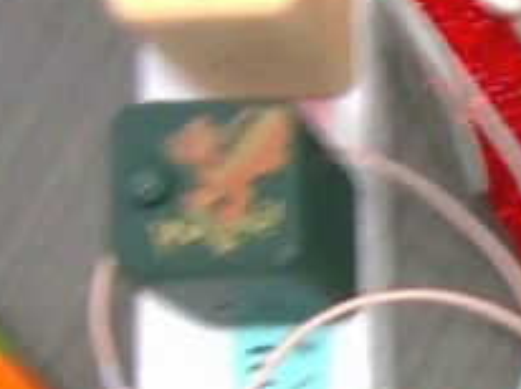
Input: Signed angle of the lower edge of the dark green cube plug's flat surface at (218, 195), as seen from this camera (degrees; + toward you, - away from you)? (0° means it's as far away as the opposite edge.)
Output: 22
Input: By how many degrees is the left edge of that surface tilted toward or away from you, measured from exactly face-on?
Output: 26° away.
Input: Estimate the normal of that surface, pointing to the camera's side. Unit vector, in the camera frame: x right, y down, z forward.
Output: (-0.39, -0.35, -0.86)
